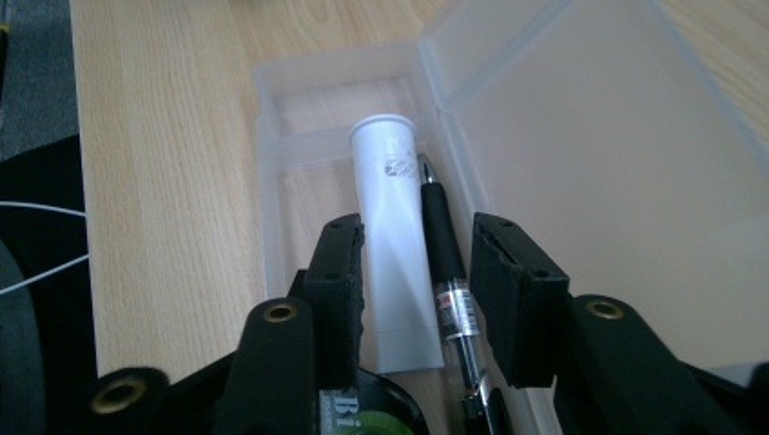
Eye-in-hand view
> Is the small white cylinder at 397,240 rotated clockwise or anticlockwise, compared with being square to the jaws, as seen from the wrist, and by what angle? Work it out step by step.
Ends: upper 381,114; lower 413,370
Axis, lower to upper (right, down, forward): [-0.11, -0.95, 0.28]
Fingers: [-0.01, -0.31, 0.95]
Result: 8 degrees anticlockwise
